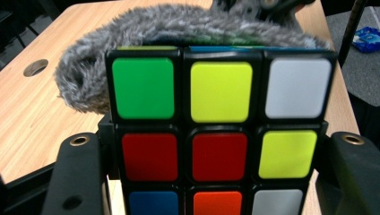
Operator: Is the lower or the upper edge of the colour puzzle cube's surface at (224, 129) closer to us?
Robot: the upper edge
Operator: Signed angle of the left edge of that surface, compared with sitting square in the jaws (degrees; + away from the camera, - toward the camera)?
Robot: 1
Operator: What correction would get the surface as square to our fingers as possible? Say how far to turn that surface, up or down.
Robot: 0°
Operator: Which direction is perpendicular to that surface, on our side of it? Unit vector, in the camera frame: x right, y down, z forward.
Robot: x=-0.02, y=0.31, z=-0.95
